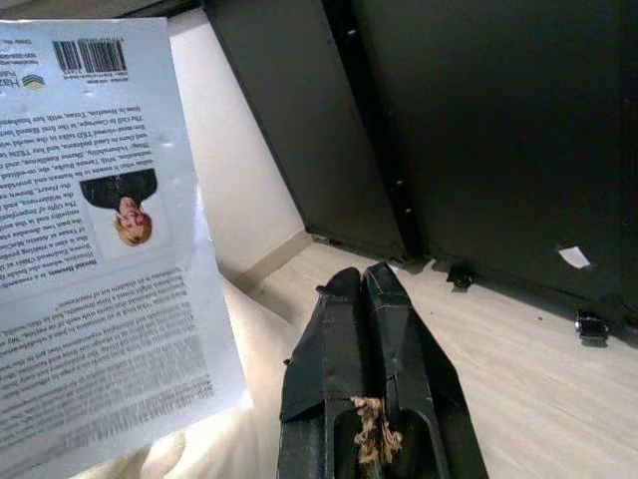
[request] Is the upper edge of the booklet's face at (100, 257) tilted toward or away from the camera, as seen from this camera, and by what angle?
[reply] 9 degrees toward.
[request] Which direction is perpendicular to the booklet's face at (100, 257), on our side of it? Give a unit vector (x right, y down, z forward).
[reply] (0.58, 0.11, -0.81)
